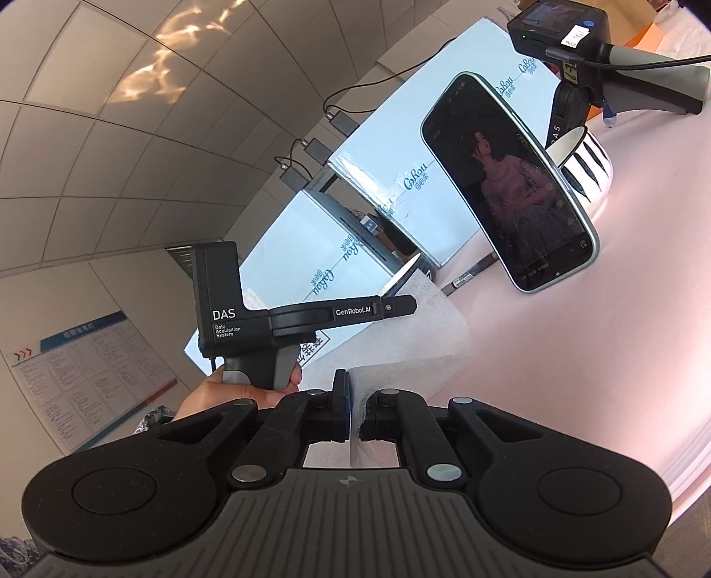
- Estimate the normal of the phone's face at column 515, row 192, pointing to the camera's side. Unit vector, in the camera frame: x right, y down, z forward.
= [-0.81, 0.33, -0.48]
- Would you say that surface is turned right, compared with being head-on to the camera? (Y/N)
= N
